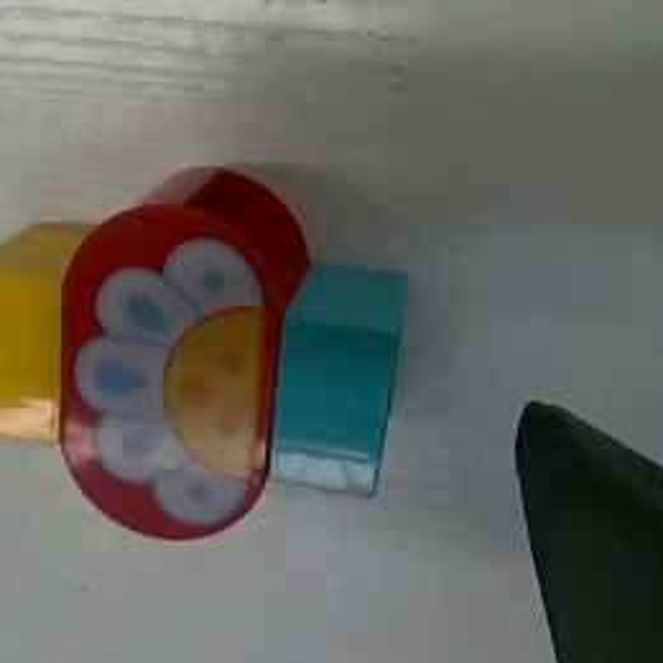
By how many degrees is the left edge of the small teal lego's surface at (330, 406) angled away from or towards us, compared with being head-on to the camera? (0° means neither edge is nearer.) Away by 6°.
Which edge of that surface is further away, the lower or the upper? Lower.
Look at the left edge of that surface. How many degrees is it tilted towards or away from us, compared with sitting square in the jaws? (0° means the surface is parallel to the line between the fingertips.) Away by 9°.
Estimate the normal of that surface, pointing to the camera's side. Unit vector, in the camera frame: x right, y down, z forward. x=-0.10, y=0.31, z=-0.95
